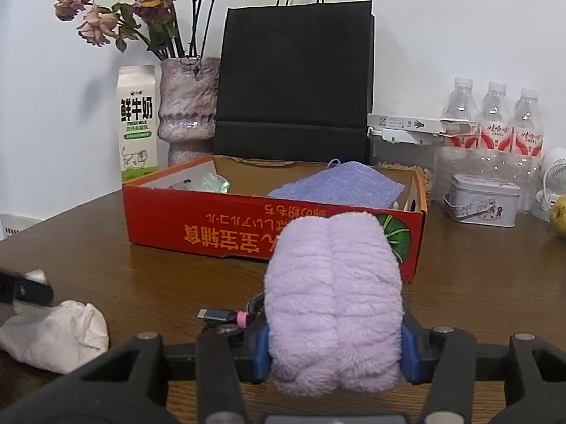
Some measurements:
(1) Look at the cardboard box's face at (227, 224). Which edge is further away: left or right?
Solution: Left.
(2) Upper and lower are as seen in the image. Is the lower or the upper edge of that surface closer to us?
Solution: Upper.
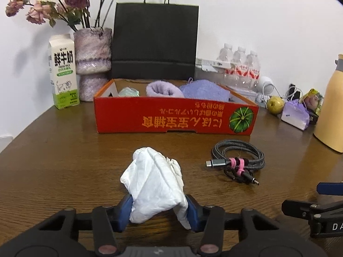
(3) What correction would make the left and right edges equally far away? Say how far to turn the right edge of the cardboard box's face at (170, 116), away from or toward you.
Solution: Turn it toward me by 9°.
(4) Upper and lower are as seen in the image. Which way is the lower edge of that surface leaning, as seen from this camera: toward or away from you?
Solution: Away.
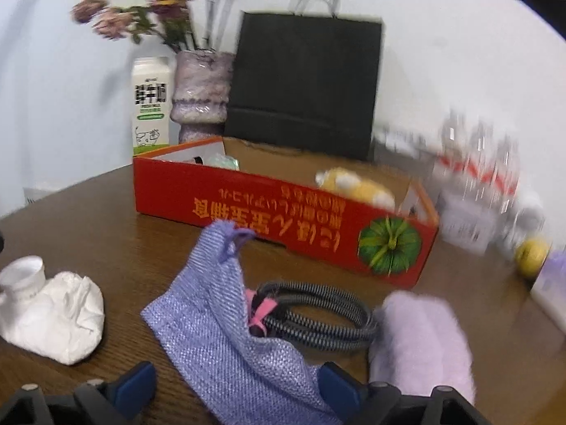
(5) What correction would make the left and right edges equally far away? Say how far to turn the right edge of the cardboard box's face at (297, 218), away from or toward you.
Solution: Turn it away from me by 16°.
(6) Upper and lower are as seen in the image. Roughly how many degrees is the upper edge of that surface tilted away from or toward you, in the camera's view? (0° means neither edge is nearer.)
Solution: Toward by 21°.
